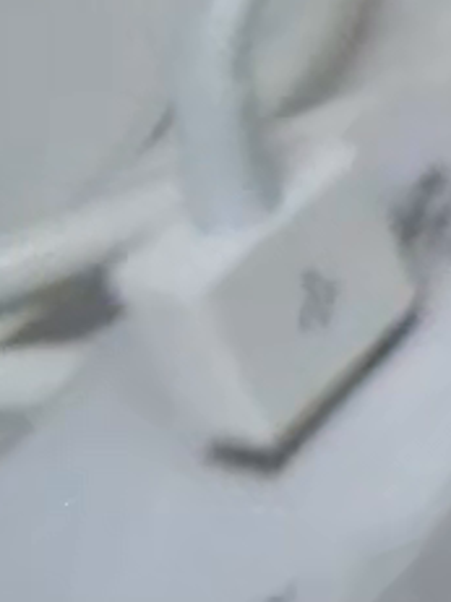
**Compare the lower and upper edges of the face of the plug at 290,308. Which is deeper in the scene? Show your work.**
Normal (right, down, forward): [0.70, 0.24, -0.67]
Result: Lower.

